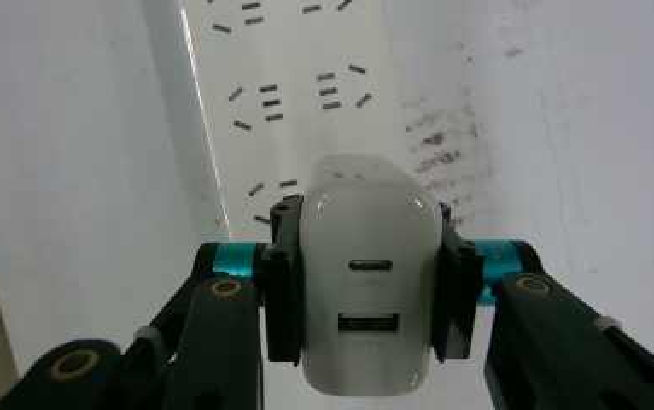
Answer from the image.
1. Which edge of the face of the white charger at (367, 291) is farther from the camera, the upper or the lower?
lower
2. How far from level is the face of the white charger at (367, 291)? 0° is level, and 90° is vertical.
10°
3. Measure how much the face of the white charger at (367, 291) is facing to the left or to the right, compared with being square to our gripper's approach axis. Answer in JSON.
{"direction": "left", "degrees": 1}
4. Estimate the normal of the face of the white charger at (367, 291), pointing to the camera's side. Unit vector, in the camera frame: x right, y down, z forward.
x=0.01, y=0.25, z=-0.97
